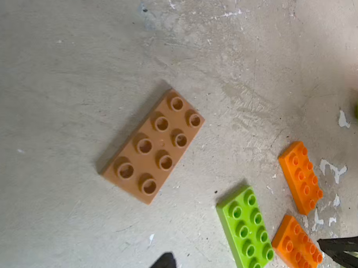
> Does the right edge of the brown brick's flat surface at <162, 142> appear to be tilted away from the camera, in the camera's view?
yes
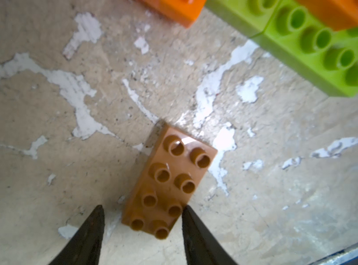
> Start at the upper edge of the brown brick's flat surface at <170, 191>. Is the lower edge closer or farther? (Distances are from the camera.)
farther
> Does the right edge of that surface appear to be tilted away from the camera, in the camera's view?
yes
